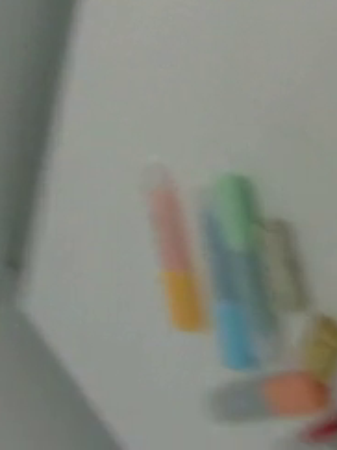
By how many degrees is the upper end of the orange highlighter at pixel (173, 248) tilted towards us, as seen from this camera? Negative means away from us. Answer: 5
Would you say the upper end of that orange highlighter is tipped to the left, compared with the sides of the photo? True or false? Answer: True
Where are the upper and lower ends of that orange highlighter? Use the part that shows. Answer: (158, 167) and (190, 333)
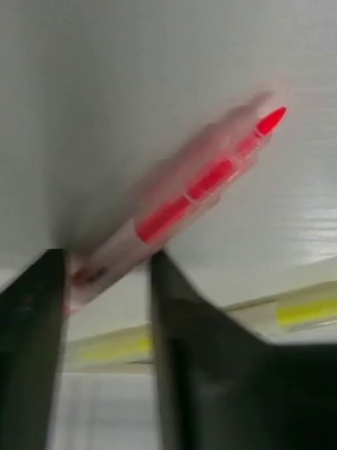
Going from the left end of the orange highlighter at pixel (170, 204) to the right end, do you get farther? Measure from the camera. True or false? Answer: False
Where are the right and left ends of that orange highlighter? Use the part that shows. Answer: (278, 100) and (65, 305)
